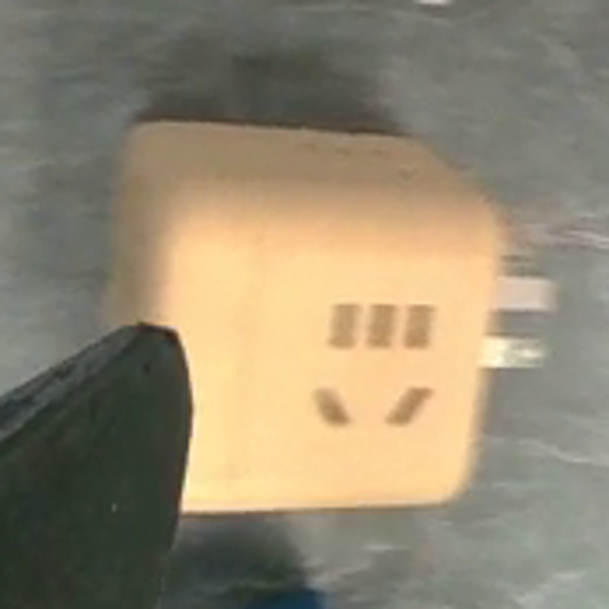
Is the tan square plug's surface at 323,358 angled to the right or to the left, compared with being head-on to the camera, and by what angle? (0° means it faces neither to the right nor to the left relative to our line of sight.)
To the right by 15 degrees

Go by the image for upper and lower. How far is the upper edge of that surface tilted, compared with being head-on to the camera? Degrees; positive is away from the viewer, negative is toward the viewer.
-22

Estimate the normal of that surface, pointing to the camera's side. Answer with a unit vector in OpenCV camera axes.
(0.23, 0.34, -0.91)

